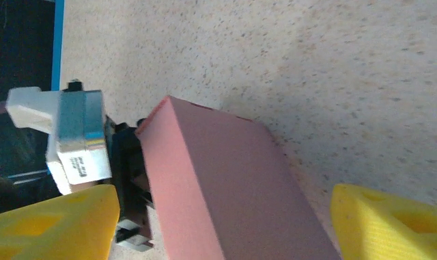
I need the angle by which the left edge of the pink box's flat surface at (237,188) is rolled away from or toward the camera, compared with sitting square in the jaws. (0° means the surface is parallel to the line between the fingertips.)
Toward the camera by 40 degrees
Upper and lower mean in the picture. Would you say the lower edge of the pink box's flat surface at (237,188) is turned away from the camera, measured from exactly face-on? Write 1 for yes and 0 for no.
0
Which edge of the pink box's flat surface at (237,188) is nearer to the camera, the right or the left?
The left edge
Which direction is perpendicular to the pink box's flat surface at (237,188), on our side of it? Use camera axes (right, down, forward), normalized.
x=0.63, y=-0.61, z=-0.49
